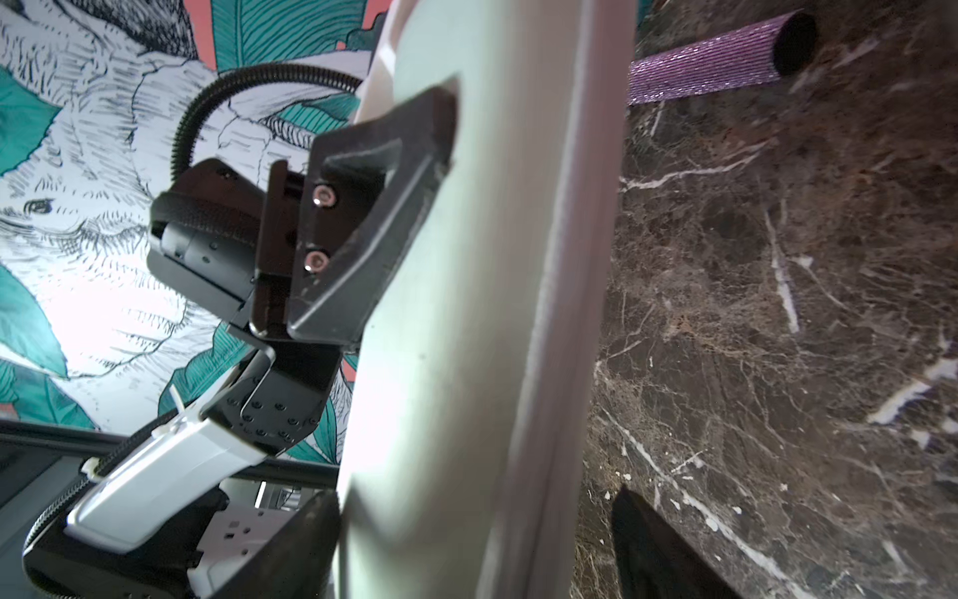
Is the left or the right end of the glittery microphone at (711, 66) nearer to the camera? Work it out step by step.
Ends: right (816, 39); left (628, 86)
Axis, left to right (right, down, forward): (0.21, 0.38, -0.90)
Result: right
